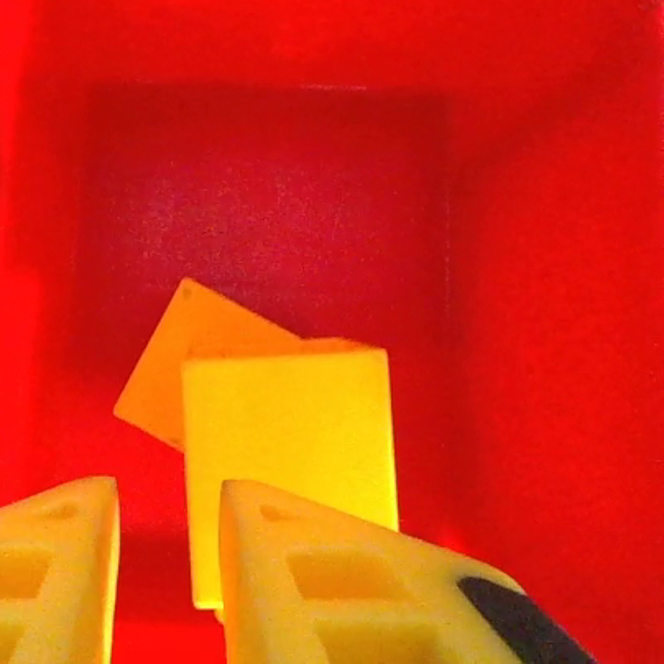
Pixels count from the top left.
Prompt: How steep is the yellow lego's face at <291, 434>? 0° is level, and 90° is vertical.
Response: 1 degree

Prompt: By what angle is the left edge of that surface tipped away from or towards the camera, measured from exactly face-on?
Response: 7 degrees towards

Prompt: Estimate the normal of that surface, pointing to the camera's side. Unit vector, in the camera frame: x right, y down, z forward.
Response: [0.19, -0.04, -0.98]

